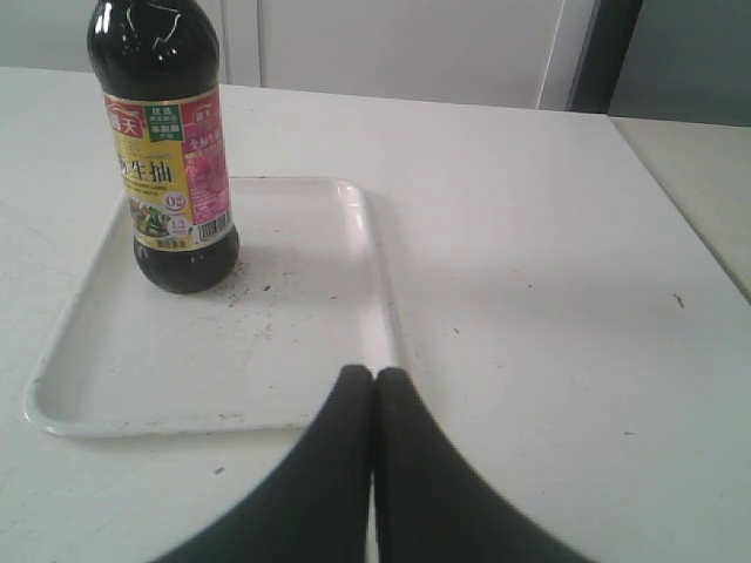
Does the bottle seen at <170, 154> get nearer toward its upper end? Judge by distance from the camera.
Yes
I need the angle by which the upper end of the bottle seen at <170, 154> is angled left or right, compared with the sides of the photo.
Left by 7 deg
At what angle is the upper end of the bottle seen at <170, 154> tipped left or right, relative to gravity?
Right by 1 deg
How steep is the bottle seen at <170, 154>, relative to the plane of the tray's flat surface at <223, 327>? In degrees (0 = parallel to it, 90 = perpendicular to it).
89 deg
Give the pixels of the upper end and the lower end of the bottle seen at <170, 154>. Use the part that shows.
<150, 0> and <188, 292>
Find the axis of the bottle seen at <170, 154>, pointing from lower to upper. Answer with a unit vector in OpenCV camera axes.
x=0.09, y=-0.79, z=-0.61
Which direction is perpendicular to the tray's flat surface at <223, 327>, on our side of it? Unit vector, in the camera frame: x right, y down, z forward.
x=0.07, y=-0.78, z=-0.62
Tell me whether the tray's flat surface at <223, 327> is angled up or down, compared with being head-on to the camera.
Up
